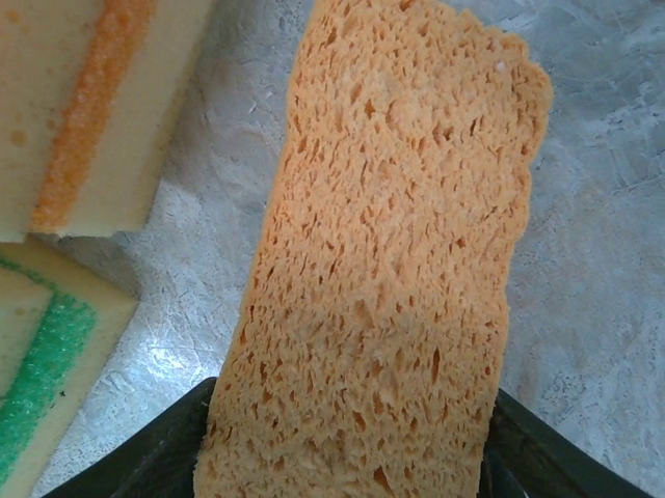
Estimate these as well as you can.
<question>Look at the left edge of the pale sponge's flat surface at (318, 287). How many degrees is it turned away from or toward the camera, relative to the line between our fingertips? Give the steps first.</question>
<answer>Normal (right, down, forward): x=-0.02, y=0.00, z=-1.00
Line between the fingertips: x=1.00, y=-0.01, z=-0.03
Result: 0°</answer>
